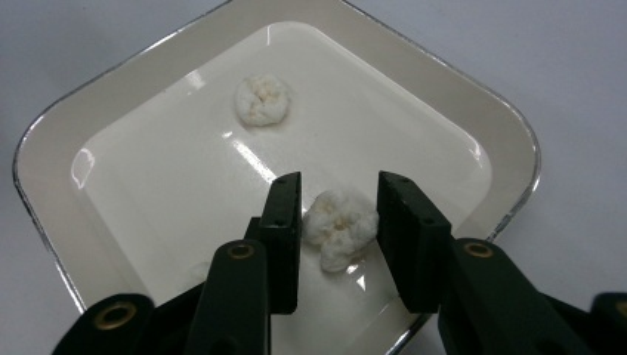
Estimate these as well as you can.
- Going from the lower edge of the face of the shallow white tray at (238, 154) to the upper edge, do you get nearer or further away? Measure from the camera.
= Further away.
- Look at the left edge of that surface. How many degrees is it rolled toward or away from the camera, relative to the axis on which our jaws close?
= Away by 4 degrees.
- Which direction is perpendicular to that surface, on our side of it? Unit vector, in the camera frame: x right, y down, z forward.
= x=-0.05, y=-0.46, z=-0.89
